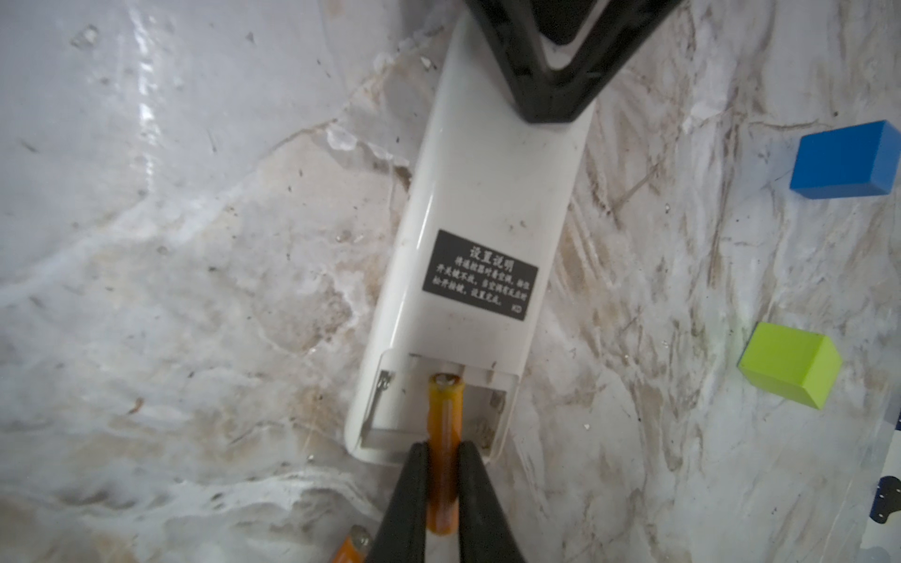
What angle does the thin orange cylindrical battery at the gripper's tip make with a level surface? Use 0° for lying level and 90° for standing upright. 8 degrees
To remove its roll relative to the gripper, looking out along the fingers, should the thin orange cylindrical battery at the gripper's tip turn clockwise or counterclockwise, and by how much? turn it counterclockwise by 3 degrees
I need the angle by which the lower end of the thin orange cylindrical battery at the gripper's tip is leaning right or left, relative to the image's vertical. left by 2 degrees
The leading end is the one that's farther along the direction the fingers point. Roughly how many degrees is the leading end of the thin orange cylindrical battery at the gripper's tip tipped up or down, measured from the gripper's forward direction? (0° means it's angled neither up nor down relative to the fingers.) up by 62 degrees
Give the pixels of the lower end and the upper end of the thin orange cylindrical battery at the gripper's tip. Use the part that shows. (441,535) and (446,373)
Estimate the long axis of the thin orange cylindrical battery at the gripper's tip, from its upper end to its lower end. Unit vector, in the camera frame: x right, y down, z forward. (-0.04, 1.00, -0.02)
